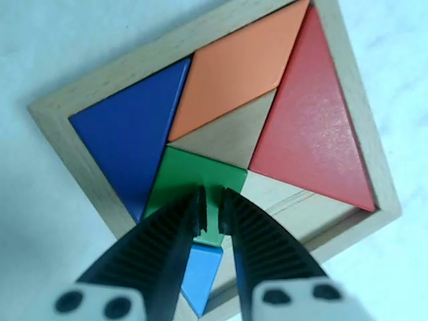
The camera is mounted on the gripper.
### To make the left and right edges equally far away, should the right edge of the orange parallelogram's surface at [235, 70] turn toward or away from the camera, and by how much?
turn it 15 degrees toward the camera

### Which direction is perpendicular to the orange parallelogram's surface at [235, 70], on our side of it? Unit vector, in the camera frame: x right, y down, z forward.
[0.20, 0.21, -0.96]

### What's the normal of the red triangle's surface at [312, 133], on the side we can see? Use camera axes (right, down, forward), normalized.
[0.21, 0.22, -0.95]

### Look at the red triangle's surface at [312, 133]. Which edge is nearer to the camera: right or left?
left

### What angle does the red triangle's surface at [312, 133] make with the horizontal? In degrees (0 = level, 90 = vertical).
1 degree

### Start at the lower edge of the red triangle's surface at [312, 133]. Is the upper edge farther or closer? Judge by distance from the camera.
closer

